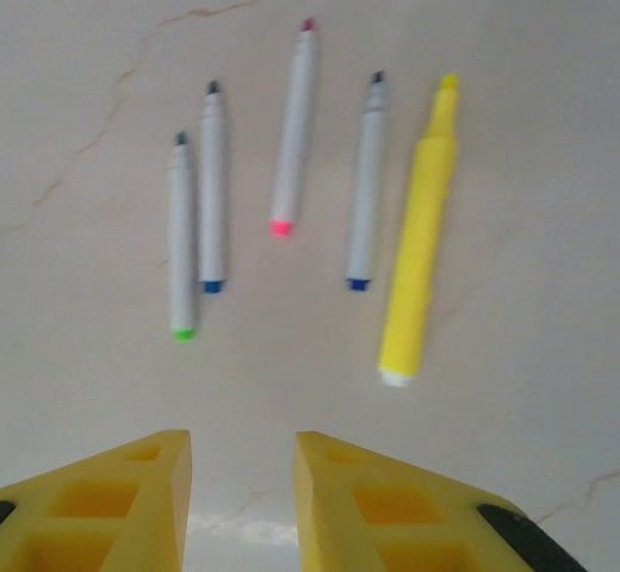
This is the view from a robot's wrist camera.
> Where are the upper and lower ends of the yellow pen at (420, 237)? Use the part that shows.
(451, 74) and (391, 385)
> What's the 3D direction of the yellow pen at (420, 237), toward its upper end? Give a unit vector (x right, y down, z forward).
(0.17, -0.98, -0.07)
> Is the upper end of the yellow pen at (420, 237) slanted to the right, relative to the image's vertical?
yes
